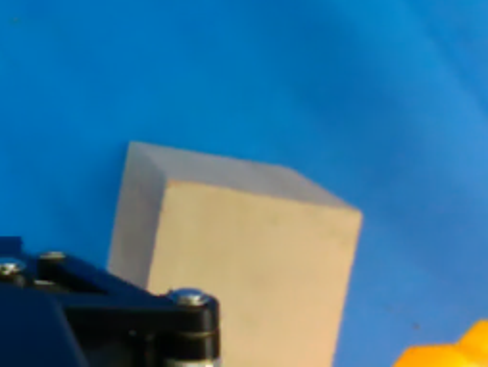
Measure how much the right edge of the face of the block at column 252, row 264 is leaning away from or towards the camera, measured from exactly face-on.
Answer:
away from the camera by 16°
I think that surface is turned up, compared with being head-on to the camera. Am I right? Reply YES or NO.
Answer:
NO
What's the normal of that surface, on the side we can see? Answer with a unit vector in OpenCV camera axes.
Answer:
x=0.27, y=0.21, z=-0.94
